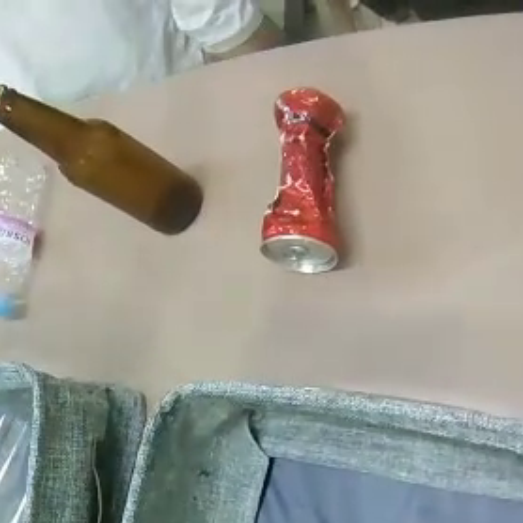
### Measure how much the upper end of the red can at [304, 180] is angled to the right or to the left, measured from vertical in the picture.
right by 3 deg

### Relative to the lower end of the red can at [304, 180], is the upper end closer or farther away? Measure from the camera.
farther away

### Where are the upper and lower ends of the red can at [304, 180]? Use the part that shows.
[307, 88] and [299, 271]

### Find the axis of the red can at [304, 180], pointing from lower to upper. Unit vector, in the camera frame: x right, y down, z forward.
(0.10, -0.92, 0.37)

